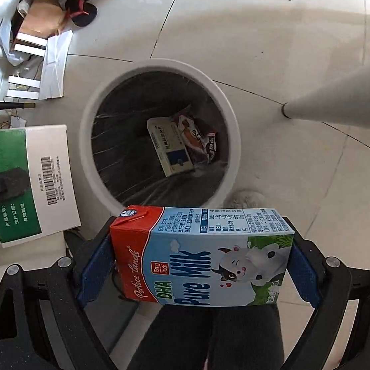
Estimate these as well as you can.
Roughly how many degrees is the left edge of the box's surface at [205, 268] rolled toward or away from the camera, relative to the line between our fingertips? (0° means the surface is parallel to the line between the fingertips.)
Away from the camera by 4 deg.
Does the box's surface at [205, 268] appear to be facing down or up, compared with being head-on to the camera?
Down.
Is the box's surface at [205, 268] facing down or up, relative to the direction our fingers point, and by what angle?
Up by 7 deg.
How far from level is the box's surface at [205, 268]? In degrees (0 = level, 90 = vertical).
8 deg.
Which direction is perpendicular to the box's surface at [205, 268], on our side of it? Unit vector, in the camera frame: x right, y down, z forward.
[-0.12, 0.24, -0.96]
